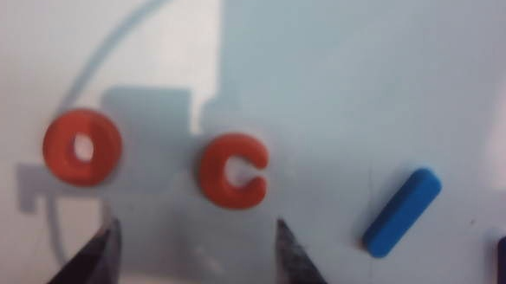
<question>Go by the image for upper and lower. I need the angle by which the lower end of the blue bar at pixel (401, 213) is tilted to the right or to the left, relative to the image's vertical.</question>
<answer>40° left</answer>
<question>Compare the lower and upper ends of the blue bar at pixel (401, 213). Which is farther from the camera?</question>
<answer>lower</answer>
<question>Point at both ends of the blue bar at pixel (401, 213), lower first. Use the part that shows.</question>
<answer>(369, 252) and (434, 173)</answer>
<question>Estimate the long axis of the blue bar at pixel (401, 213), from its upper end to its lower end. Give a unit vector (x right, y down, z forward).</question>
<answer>(-0.55, 0.78, 0.31)</answer>
